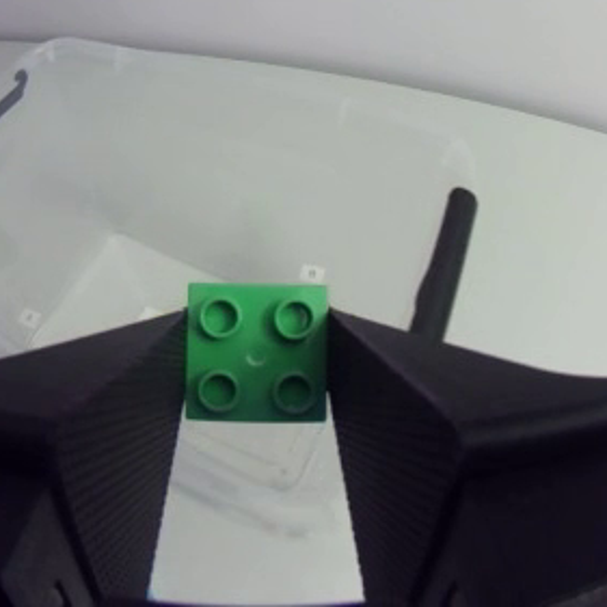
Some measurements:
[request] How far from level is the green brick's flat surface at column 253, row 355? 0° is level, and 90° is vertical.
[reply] 27 deg
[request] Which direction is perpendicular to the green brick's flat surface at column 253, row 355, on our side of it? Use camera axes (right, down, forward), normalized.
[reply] [0.11, -0.02, -0.99]
